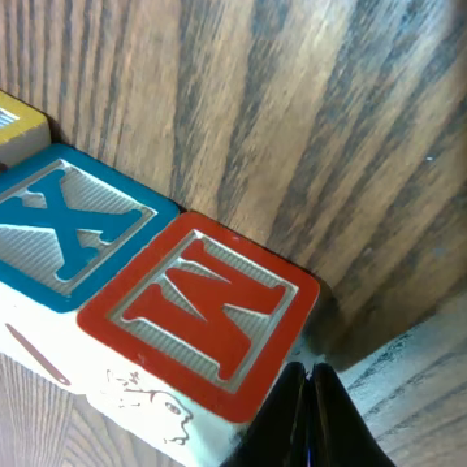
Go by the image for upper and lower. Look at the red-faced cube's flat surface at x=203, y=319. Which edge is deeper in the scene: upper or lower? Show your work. Normal (right, down, forward): x=0.14, y=-0.61, z=-0.78
Result: upper
